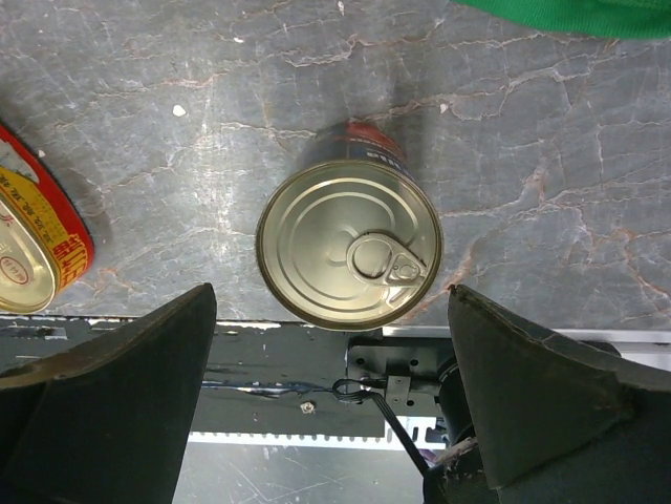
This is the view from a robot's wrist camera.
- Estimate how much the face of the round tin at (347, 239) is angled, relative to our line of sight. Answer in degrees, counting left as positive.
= 1
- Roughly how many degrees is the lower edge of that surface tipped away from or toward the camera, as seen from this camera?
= 22 deg away
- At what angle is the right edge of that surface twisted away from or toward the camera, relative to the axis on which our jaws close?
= 3 deg toward
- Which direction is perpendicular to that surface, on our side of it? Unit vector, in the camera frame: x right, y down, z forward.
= (-0.04, 0.41, -0.91)
